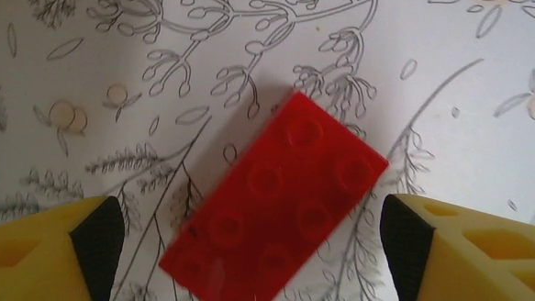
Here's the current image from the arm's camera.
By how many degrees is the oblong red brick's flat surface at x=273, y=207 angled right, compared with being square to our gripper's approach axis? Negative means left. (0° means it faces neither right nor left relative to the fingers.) -4
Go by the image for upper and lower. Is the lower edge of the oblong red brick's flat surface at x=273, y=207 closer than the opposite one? no
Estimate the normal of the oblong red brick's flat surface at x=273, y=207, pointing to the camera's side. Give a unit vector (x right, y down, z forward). x=-0.01, y=0.26, z=-0.97
